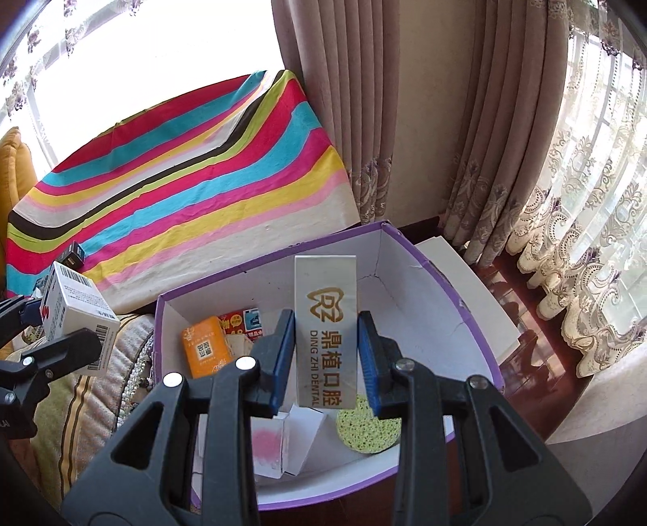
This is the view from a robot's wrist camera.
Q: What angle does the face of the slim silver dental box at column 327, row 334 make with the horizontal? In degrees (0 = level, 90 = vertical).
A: 23 degrees.
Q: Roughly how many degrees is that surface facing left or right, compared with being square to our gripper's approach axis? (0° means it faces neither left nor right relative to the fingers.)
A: Left by 1 degree.
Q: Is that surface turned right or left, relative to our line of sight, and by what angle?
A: 0 degrees.
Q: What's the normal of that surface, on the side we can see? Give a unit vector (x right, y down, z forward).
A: [-0.02, -0.26, -0.97]
